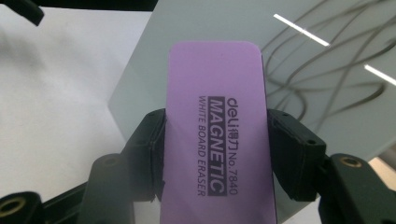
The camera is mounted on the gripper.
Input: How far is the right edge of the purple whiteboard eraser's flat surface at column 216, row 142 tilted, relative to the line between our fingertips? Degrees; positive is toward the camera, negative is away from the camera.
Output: 2
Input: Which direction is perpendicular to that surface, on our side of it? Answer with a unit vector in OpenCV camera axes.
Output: (-0.02, -0.27, -0.96)
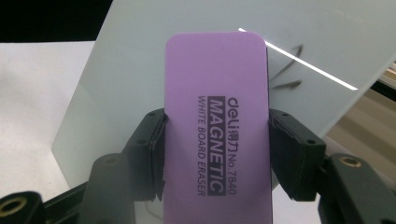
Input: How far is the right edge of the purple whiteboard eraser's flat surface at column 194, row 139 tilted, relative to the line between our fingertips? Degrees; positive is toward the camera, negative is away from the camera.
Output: 5
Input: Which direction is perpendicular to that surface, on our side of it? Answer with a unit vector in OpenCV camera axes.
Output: (-0.08, -0.17, -0.98)
